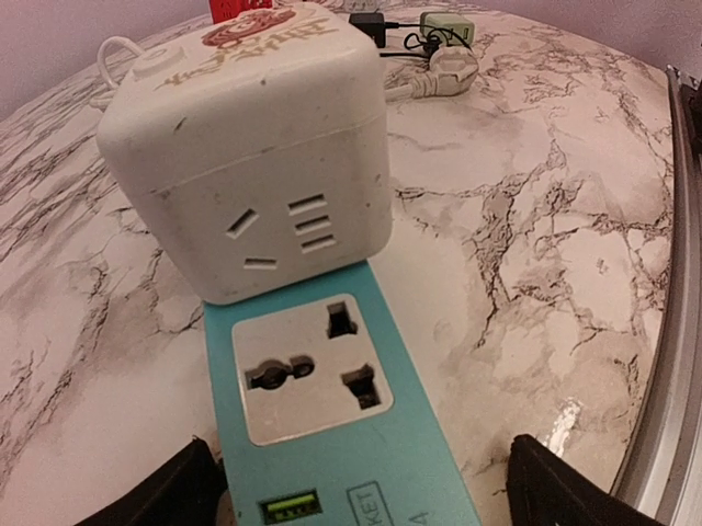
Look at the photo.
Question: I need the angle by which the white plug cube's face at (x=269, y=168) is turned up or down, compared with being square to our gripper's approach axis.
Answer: 24 deg down

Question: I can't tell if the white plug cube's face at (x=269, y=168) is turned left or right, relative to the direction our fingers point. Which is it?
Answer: right

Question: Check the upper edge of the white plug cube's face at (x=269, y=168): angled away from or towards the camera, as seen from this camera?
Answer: towards the camera

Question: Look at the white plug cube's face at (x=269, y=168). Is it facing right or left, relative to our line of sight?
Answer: right

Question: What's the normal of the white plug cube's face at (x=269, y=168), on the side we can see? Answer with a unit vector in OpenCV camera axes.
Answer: [0.30, 0.70, -0.65]

